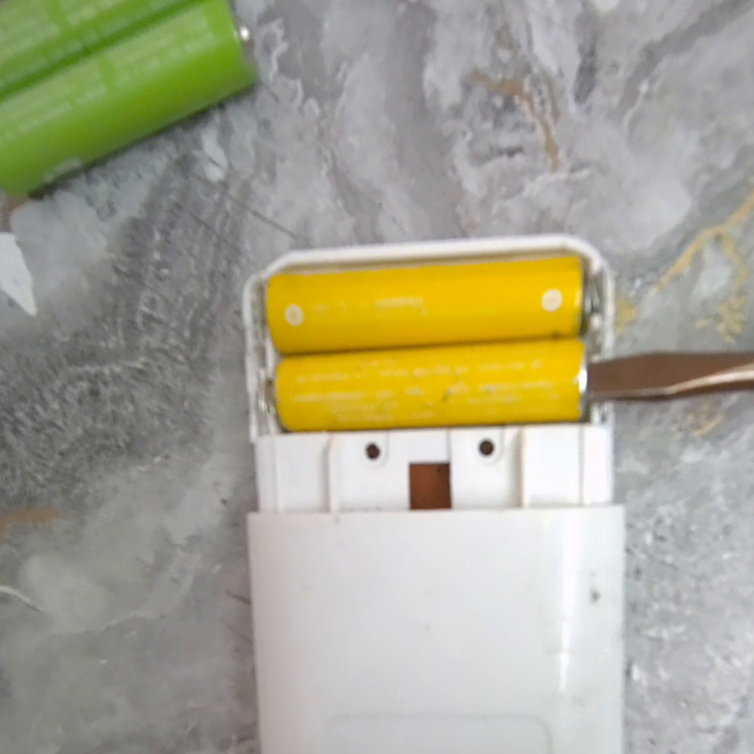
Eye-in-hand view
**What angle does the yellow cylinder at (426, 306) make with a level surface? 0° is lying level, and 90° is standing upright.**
2°

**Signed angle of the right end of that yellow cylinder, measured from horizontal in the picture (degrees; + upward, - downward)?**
4

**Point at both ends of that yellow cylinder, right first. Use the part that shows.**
(584, 295) and (266, 318)

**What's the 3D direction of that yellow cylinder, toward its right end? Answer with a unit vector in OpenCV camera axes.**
[0.98, -0.07, -0.19]

